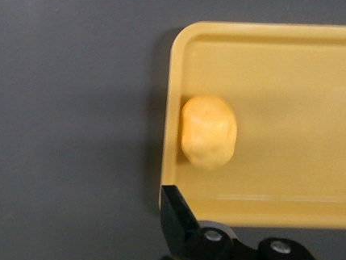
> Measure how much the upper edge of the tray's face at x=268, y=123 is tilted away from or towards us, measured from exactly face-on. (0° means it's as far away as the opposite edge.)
18° towards
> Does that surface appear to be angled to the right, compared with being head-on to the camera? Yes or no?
yes
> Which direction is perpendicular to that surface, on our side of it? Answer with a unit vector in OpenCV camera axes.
(0.25, 0.31, -0.92)
